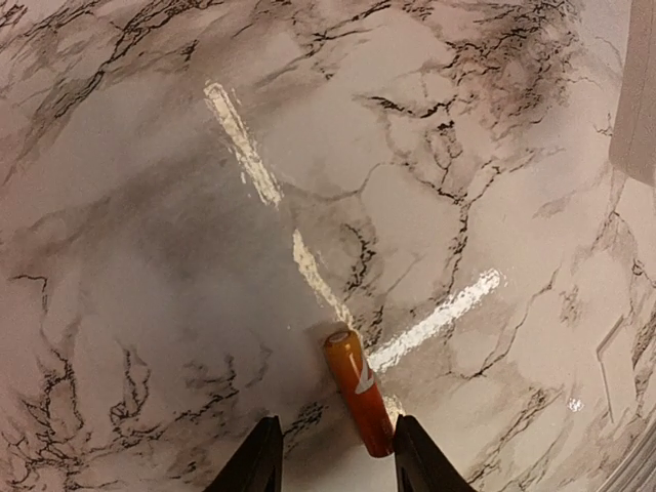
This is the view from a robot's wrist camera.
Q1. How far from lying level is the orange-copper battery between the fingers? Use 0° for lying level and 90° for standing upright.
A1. 1 degree

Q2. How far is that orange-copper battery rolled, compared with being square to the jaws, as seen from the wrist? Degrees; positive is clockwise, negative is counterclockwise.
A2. -19

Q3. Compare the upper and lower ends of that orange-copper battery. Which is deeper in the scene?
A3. the lower end

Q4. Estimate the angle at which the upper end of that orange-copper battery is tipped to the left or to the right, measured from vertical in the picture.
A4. to the left by 22 degrees

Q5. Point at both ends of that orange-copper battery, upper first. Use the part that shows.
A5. (335, 329) and (385, 455)

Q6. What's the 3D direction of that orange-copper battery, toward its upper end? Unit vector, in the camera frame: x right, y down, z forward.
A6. [-0.34, -0.94, -0.07]

